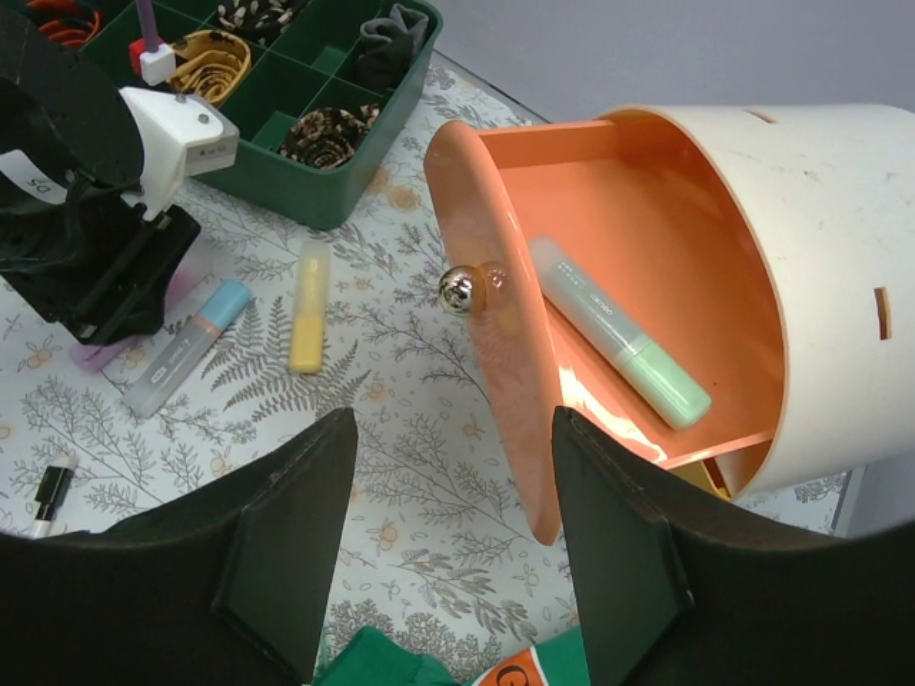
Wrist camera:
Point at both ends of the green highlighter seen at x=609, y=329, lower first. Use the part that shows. x=696, y=420 and x=527, y=244
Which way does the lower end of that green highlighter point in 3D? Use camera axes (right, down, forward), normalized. (0.62, 0.73, -0.29)
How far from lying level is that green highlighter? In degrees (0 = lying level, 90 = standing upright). 3 degrees
